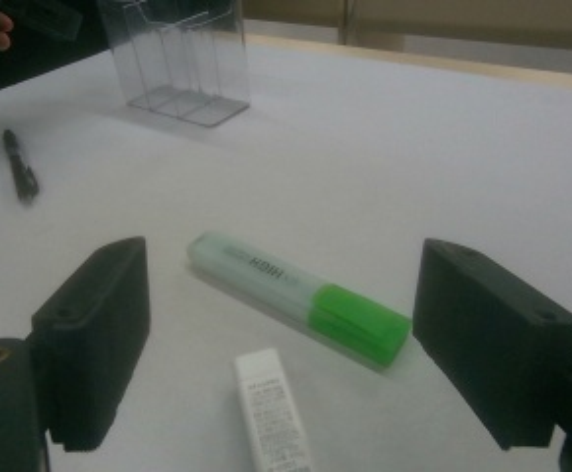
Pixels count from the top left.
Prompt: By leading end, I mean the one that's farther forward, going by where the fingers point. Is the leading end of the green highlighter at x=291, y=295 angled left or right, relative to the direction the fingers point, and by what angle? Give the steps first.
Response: Ends: left x=191, y=246; right x=400, y=349
Axis, right to left (right, down, forward): [-0.82, -0.33, 0.47]
Fingers: [-0.10, -0.29, 0.95]
Result: Left by 51 degrees.

